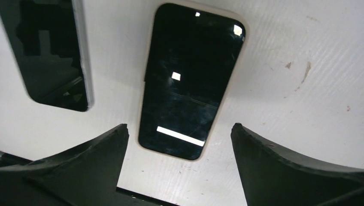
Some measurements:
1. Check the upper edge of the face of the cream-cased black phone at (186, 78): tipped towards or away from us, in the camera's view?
towards
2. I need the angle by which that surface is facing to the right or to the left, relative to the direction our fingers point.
left by 7 degrees
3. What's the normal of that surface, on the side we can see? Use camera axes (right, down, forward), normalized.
(-0.12, 0.50, -0.86)
